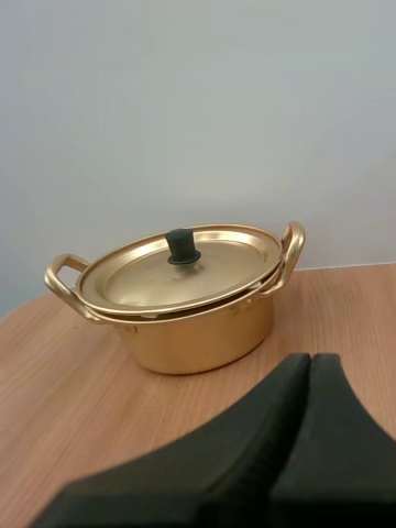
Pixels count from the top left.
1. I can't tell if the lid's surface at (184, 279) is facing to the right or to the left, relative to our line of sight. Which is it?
left
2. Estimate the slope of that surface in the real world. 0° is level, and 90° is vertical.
1°
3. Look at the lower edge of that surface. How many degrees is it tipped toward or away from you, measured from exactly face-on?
toward by 64°
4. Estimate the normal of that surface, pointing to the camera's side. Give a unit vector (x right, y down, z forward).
(-0.20, -0.90, -0.40)
